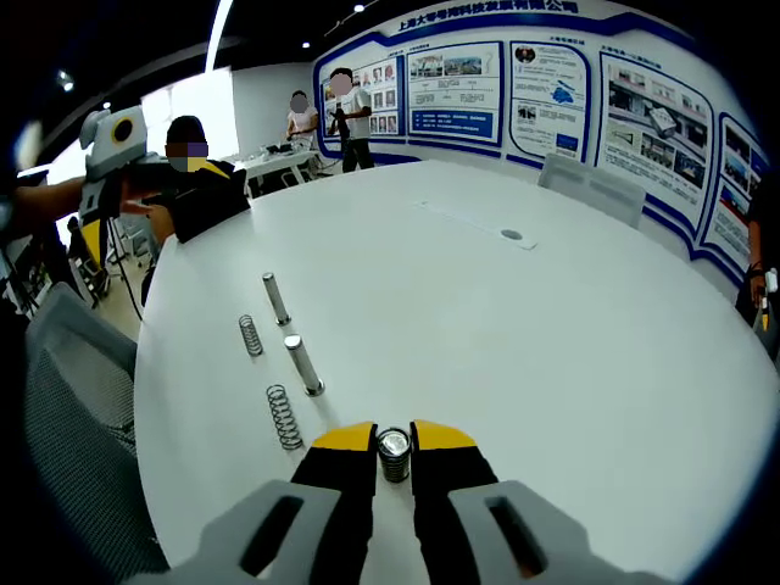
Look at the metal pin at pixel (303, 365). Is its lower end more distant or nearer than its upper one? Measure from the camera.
More distant.

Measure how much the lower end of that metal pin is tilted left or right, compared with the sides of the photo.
Right by 25°.

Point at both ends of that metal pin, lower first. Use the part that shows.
(318, 395) and (290, 335)

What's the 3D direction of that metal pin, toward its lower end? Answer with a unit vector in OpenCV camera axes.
(0.03, 0.79, 0.62)

